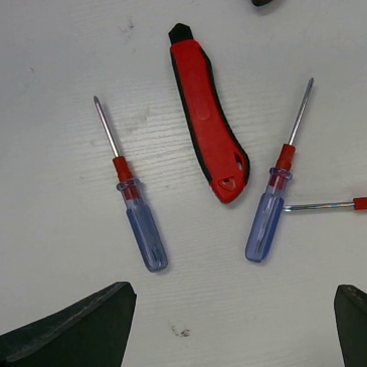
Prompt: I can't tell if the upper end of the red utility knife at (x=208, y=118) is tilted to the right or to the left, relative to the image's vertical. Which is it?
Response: left

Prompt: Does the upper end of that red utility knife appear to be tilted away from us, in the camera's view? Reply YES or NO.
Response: YES

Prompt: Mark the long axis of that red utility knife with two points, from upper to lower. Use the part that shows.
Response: (x=176, y=24) and (x=236, y=199)

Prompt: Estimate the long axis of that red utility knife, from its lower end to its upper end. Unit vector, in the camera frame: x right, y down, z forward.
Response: (-0.31, -0.93, 0.21)

